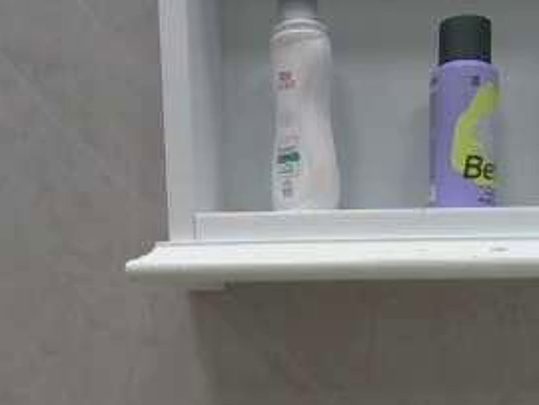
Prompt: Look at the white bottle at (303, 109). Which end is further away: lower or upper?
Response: the upper end

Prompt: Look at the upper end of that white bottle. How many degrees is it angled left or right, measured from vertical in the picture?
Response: 0 degrees

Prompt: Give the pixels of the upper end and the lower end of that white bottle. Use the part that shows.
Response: (303, 0) and (304, 208)

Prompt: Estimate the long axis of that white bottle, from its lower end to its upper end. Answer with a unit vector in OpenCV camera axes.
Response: (0.01, -0.98, 0.19)

